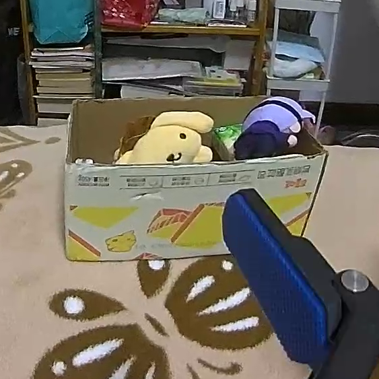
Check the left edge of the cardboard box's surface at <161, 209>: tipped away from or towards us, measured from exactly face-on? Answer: towards
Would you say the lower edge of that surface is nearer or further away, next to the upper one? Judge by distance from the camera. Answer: further away
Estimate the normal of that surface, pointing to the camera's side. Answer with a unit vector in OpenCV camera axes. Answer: x=0.21, y=0.60, z=-0.78
